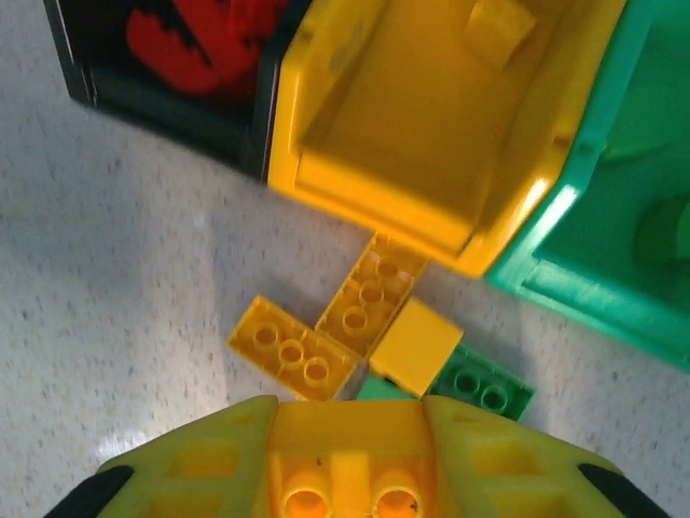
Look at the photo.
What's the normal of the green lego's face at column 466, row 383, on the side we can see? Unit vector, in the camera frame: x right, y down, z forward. (0.01, -0.14, -0.99)
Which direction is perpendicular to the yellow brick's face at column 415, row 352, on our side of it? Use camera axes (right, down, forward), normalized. (-0.02, -0.11, -0.99)
